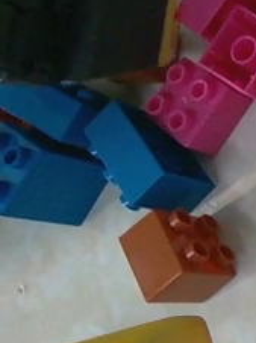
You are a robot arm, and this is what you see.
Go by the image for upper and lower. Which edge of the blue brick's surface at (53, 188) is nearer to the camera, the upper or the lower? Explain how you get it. Normal (right, down, forward): x=0.51, y=0.47, z=-0.72
Result: upper
